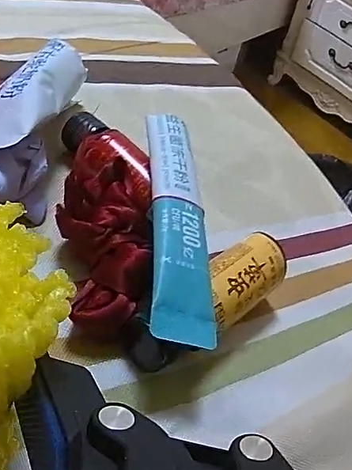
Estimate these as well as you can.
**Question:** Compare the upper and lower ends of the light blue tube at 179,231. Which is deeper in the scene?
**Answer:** The upper end

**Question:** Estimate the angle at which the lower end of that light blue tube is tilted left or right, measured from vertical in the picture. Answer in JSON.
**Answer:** {"direction": "right", "degrees": 5}

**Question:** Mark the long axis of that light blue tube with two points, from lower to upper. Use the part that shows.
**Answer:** 184,351 and 163,113

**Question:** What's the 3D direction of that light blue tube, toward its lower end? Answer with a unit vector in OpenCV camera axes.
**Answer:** x=0.07, y=0.81, z=-0.58

